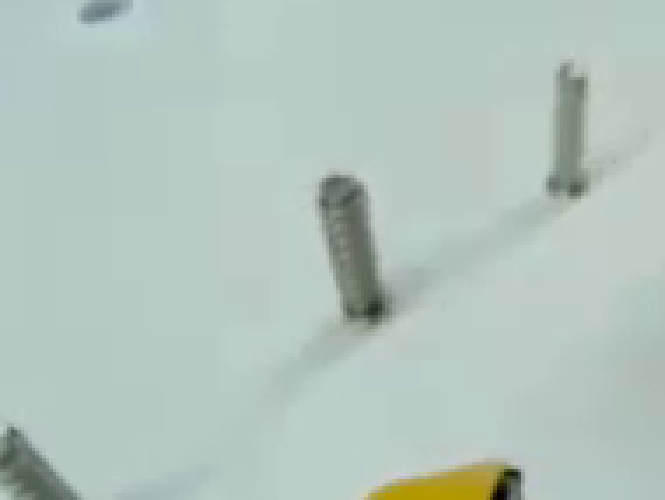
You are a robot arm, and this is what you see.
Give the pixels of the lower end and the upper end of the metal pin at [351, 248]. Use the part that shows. [367, 321] and [337, 175]
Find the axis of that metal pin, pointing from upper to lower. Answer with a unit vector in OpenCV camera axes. [0.15, 0.71, 0.69]
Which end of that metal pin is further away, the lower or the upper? the lower end
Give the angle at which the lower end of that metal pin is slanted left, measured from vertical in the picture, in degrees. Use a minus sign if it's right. -11
